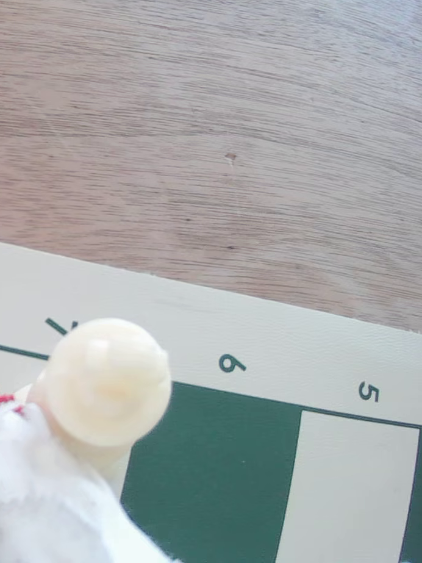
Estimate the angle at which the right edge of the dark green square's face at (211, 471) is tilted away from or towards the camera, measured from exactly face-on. Away from the camera by 20 degrees
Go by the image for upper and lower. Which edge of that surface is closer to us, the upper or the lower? The lower edge
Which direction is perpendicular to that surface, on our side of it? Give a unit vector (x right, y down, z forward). x=0.31, y=-0.38, z=-0.87
